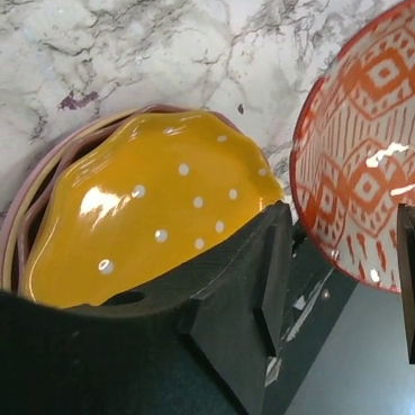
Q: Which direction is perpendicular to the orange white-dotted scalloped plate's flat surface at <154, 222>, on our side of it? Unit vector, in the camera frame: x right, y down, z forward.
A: [0.69, 0.02, -0.72]
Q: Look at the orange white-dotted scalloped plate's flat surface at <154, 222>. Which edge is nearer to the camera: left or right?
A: the left edge
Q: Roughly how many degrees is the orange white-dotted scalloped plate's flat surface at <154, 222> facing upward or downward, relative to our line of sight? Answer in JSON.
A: {"direction": "down", "degrees": 3}
